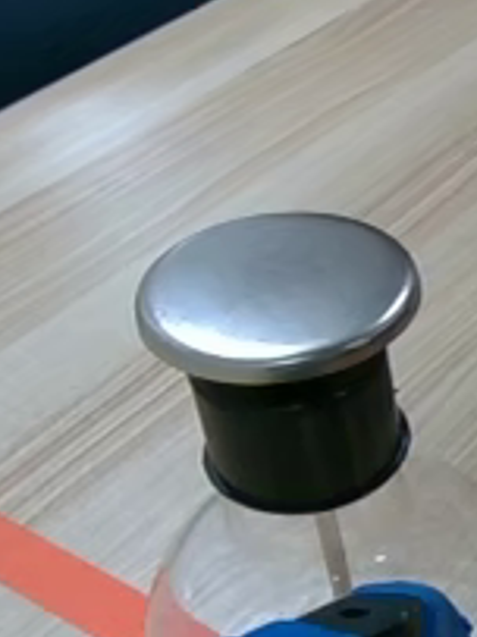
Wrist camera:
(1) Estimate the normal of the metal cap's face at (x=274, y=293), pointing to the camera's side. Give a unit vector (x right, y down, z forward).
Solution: x=-0.18, y=-0.78, z=-0.59
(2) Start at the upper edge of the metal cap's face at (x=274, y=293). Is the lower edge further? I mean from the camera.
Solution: no
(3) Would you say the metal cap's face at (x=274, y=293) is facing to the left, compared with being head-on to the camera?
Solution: yes
